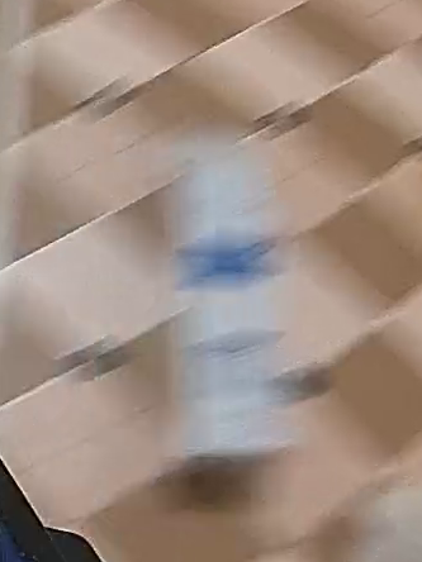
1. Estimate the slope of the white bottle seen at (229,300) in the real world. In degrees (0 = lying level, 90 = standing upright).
1 degree
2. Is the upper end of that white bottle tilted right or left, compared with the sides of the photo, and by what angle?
3 degrees left
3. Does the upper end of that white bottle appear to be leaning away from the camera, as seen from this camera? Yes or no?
yes
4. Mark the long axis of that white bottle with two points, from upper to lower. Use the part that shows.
(214,137) and (231,463)
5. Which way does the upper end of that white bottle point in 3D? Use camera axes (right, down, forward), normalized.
x=-0.05, y=-0.89, z=0.46
